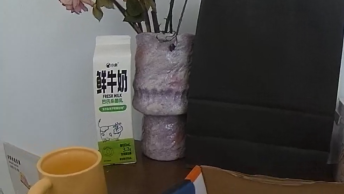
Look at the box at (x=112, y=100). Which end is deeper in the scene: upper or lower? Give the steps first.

Ends: upper (x=112, y=35); lower (x=119, y=164)
Axis, lower to upper (right, down, forward): (-0.02, -0.99, -0.15)
Result: the lower end

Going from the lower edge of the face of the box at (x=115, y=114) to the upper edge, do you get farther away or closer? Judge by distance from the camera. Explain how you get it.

Normal (right, down, forward): (0.21, 0.16, -0.96)
Result: closer

